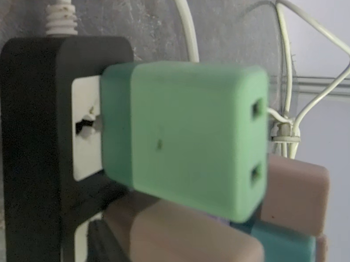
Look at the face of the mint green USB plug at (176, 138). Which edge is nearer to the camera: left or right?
The right edge.

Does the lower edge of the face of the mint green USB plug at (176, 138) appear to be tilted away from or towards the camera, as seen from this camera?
Away from the camera.

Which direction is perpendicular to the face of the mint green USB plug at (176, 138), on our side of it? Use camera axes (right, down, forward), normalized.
x=-0.35, y=0.24, z=-0.90

